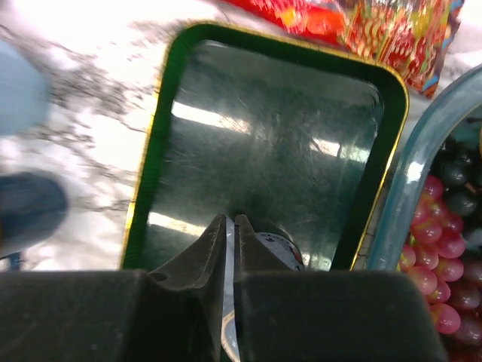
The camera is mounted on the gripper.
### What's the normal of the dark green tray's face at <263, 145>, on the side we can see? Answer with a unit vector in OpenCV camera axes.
[-0.11, 0.14, -0.98]

